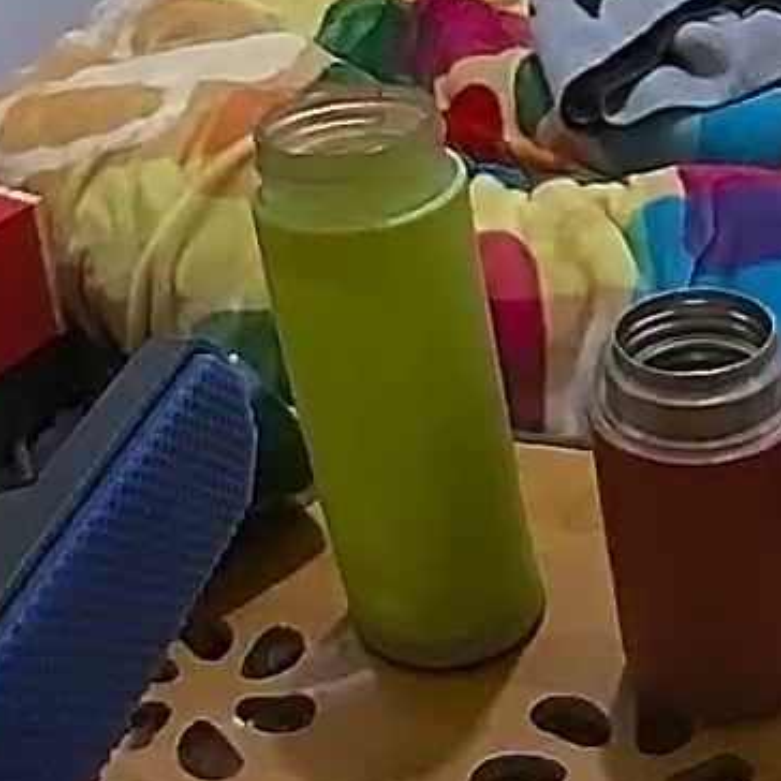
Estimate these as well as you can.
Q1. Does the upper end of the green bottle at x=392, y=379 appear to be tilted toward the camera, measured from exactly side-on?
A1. yes

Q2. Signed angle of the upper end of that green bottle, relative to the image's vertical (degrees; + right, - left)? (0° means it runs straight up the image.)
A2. -11

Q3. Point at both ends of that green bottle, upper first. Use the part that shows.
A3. x=342, y=88 and x=458, y=666

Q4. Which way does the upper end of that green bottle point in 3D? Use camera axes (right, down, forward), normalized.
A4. (-0.16, -0.85, -0.50)

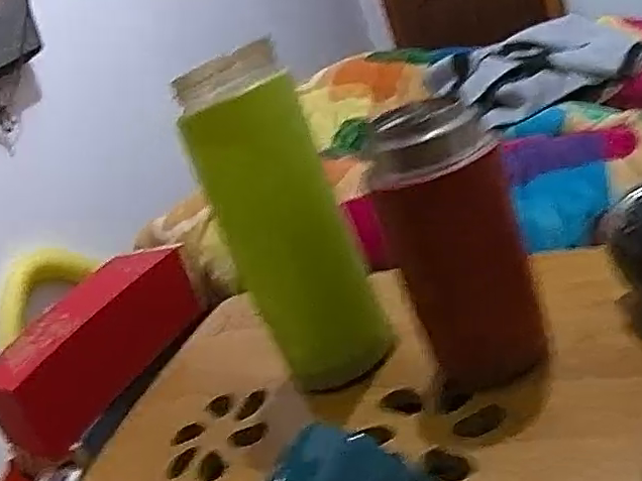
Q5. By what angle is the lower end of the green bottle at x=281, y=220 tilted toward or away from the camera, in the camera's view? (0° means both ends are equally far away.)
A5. 16 deg away

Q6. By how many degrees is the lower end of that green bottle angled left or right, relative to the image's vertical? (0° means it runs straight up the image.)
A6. 20 deg right

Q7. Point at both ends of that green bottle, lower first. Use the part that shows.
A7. x=348, y=383 and x=228, y=53

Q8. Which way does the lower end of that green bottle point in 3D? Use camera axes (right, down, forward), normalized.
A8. (0.34, 0.89, 0.31)

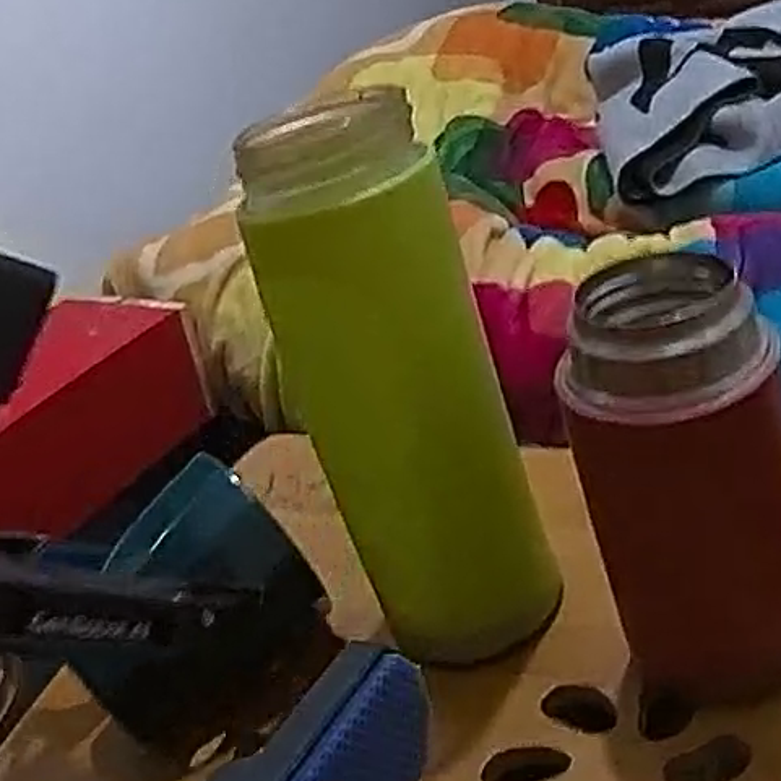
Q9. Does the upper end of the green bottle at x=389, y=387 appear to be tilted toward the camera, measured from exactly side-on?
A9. yes

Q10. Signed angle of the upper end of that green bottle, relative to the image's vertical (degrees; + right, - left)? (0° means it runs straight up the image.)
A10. -16

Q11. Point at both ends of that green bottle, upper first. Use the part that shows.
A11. x=320, y=103 and x=483, y=665

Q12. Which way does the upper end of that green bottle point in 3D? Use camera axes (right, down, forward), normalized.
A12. (-0.26, -0.87, -0.42)

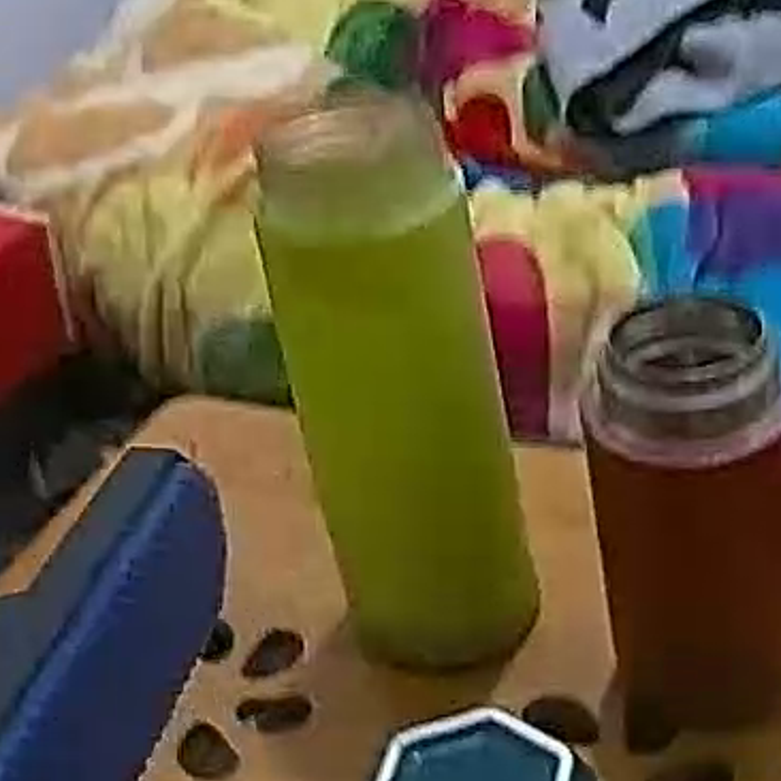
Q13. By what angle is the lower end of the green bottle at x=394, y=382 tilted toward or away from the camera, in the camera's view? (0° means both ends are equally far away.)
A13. 32 deg away

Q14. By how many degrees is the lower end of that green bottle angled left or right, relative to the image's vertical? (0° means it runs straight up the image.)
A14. 11 deg right

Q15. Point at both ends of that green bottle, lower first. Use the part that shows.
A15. x=455, y=669 and x=344, y=93

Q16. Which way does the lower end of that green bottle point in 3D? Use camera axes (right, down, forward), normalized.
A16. (0.16, 0.85, 0.51)

